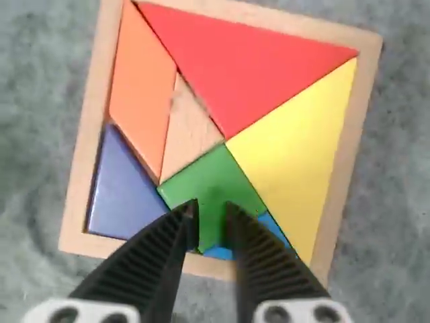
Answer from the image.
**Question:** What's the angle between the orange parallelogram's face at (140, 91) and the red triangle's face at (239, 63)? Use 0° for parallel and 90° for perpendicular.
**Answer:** 1°

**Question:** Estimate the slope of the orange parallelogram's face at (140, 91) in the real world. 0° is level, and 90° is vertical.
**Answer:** 1°

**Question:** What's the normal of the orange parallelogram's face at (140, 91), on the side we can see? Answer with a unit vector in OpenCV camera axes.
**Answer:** x=0.01, y=0.07, z=-1.00

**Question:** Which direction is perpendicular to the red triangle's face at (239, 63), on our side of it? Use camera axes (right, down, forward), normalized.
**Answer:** x=0.01, y=0.05, z=-1.00

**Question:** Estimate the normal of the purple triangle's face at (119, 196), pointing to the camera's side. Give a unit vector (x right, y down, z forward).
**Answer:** x=0.02, y=0.04, z=-1.00

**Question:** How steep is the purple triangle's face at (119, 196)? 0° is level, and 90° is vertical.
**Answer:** 1°

